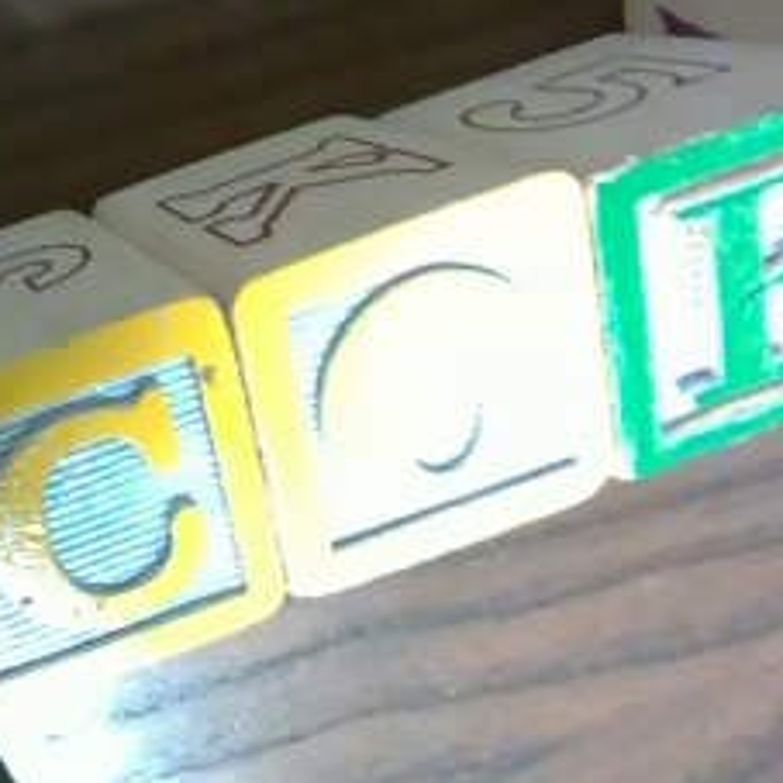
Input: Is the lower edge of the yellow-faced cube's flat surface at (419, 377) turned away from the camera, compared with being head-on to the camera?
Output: Yes
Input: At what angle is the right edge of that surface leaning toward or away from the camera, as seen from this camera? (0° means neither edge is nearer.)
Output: Away by 34 degrees
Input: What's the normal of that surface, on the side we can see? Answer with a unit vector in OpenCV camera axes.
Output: [0.52, 0.24, -0.82]
